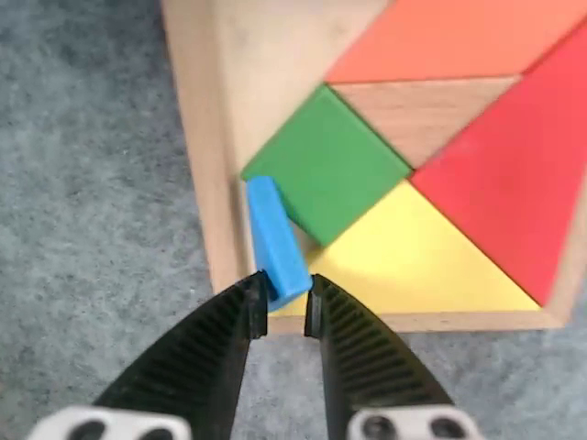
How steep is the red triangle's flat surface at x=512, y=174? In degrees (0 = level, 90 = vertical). 0 deg
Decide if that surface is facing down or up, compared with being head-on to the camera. down
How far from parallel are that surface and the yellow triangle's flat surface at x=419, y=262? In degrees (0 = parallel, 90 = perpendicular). 2 deg
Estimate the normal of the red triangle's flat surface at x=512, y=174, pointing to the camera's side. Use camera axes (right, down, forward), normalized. x=-0.02, y=0.46, z=-0.89
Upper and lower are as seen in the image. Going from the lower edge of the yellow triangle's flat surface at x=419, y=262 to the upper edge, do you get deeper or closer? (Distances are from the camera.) closer
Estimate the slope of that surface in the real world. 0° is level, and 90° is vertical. 1 deg
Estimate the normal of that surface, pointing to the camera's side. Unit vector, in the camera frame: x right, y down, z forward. x=-0.05, y=0.47, z=-0.88
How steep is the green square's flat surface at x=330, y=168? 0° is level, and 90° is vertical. 2 deg
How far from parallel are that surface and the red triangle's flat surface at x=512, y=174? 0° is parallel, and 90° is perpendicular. 3 deg
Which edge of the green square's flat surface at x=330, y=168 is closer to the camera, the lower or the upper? upper
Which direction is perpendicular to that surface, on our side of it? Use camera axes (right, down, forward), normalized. x=-0.07, y=0.46, z=-0.89
